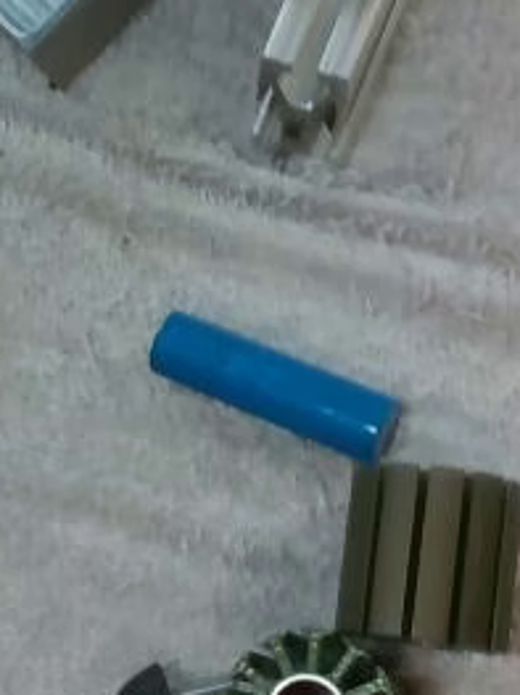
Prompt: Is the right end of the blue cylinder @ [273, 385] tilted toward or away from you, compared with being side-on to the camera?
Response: Toward me.

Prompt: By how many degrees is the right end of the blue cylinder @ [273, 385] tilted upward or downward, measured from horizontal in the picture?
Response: Downward by 23°.

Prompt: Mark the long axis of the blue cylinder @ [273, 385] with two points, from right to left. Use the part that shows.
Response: [392, 436] and [155, 335]

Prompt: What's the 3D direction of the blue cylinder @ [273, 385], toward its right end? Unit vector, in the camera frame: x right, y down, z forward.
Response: [0.87, 0.37, -0.31]

